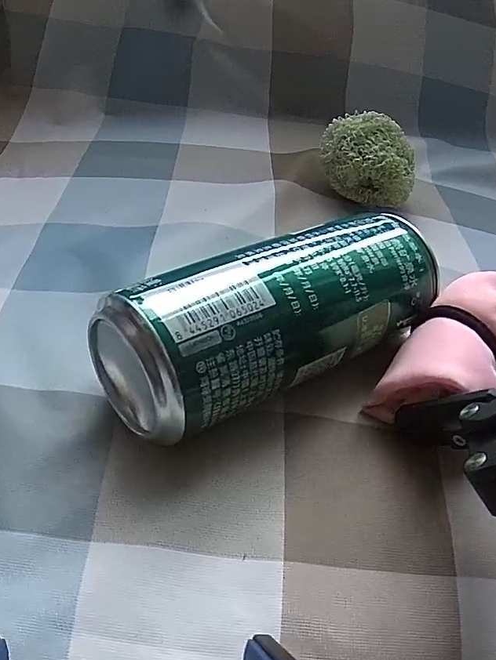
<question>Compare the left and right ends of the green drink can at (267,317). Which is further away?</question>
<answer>Right</answer>
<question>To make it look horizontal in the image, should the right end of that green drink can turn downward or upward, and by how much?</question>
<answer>Turn it down by 24°</answer>
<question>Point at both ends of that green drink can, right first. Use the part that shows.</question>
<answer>(430,248) and (105,394)</answer>
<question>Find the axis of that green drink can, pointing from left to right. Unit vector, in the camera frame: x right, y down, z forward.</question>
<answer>(0.77, -0.37, 0.52)</answer>
